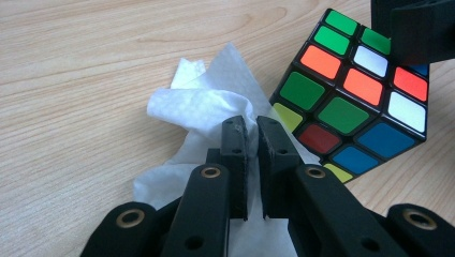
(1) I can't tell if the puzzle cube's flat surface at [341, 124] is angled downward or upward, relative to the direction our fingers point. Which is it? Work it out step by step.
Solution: Normal (right, down, forward): [-0.52, 0.66, -0.55]
Fingers: [0.00, -0.30, 0.95]
Result: downward
